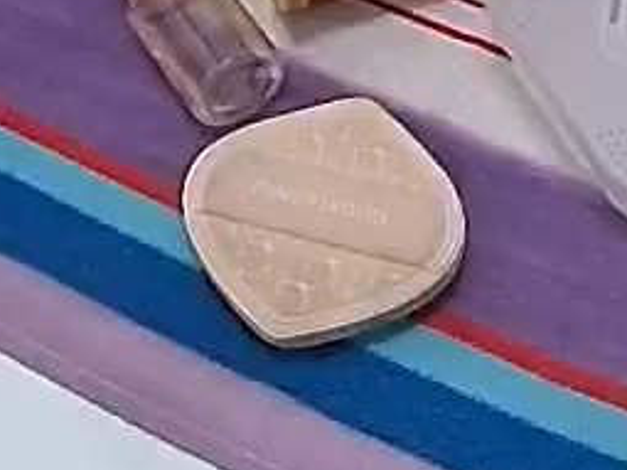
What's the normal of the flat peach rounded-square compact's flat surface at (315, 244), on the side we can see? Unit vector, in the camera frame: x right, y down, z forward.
[-0.06, -0.43, -0.90]

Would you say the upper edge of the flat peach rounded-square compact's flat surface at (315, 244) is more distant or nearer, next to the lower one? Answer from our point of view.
More distant

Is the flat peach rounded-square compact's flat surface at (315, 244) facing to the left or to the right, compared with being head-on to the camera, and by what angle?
Left by 4°

